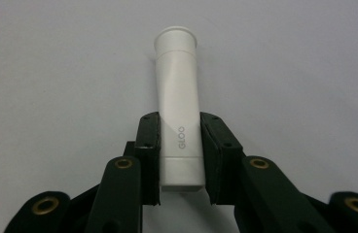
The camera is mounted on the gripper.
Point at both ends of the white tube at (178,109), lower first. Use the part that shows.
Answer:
(185,191) and (172,26)
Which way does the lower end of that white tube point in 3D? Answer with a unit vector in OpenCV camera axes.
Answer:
x=0.07, y=0.90, z=-0.43
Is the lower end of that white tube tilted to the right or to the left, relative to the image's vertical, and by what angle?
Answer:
4 degrees to the right
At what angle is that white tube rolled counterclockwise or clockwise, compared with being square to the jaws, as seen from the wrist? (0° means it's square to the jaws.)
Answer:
3 degrees counterclockwise
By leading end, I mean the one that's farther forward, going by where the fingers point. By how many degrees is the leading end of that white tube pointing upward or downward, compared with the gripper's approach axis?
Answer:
46 degrees upward
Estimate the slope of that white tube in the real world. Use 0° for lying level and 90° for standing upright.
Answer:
3 degrees
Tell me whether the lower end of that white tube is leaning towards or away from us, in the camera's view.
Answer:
towards us
